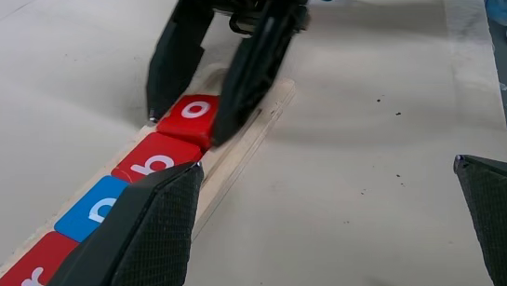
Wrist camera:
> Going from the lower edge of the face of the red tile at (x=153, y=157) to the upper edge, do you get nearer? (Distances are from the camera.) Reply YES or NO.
NO
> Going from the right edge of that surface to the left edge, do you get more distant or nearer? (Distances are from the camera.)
more distant
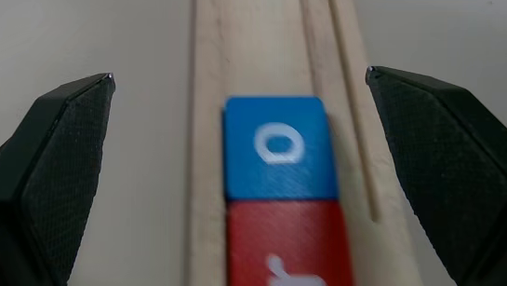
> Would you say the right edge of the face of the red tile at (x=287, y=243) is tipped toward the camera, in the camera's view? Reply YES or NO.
NO
